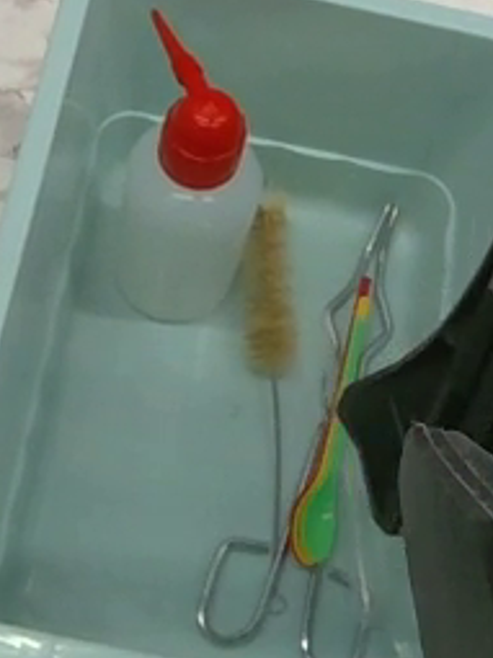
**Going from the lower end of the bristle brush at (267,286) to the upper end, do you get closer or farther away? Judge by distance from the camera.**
Farther away

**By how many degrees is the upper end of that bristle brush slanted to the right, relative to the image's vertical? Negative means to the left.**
-1

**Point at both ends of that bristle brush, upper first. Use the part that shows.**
(267,194) and (268,378)

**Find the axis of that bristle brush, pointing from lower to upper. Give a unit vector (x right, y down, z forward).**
x=0.00, y=-0.96, z=0.27

